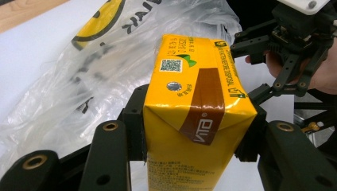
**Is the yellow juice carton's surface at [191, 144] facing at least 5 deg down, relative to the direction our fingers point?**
yes

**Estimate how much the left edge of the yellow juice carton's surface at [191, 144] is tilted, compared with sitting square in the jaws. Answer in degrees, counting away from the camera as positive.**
3

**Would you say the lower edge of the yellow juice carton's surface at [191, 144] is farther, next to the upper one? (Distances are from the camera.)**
yes

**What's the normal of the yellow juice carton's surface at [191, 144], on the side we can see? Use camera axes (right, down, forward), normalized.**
[-0.06, 0.59, -0.81]

